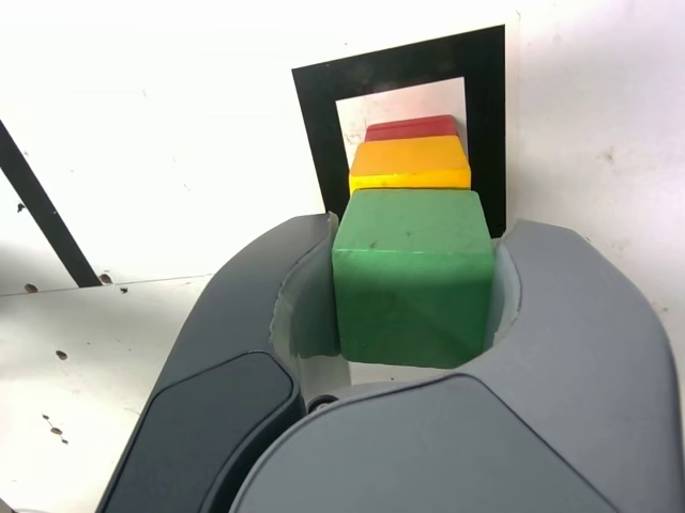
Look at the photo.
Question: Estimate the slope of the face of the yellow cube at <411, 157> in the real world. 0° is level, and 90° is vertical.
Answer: 90°

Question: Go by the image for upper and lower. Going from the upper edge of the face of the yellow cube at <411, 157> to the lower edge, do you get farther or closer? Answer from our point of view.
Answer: closer

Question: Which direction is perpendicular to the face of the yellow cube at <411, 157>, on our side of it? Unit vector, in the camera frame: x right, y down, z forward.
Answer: (-0.12, -0.85, -0.52)

